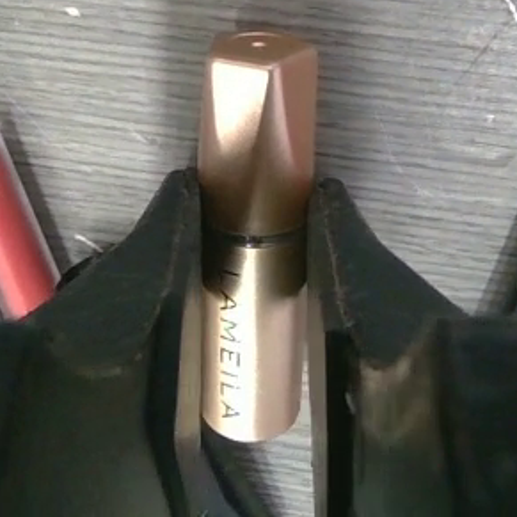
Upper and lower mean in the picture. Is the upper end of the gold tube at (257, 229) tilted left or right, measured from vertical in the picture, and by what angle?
right by 1°

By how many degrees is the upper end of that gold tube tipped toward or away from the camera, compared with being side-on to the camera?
toward by 29°

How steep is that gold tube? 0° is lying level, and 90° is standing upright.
5°

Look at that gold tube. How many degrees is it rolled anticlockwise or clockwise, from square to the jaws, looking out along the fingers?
clockwise by 2°

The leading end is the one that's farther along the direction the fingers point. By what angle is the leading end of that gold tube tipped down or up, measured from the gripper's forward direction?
up by 58°

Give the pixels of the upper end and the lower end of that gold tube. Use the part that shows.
(262, 32) and (252, 441)

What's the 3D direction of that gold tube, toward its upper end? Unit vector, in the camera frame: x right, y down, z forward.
x=0.02, y=-0.87, z=-0.49

